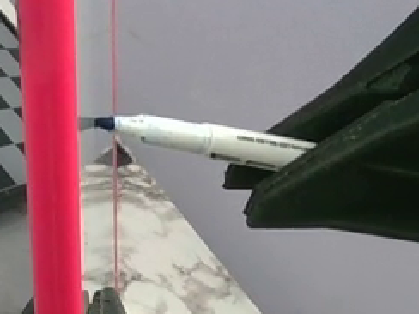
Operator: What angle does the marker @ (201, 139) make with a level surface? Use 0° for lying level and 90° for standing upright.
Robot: 17 degrees.
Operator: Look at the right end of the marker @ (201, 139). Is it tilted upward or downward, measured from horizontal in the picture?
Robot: Down.
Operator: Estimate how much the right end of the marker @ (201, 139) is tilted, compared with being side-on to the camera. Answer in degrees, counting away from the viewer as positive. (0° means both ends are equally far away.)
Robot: 33
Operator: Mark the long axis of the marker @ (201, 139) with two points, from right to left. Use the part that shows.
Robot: (311, 161) and (95, 118)
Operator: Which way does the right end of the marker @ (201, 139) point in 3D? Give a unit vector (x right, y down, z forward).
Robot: [0.82, 0.16, 0.54]
